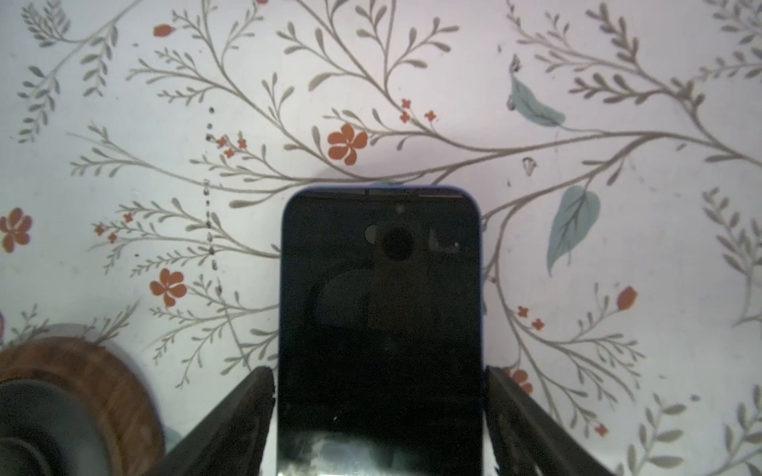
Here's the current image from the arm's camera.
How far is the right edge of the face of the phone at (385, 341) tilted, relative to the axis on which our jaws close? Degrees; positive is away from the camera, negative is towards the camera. -5
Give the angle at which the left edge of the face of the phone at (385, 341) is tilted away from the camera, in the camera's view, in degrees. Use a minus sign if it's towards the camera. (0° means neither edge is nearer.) 3
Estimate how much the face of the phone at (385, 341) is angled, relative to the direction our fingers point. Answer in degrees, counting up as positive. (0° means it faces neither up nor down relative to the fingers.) 30
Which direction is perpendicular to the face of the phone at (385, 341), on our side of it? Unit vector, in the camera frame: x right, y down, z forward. (-0.07, -0.03, -1.00)
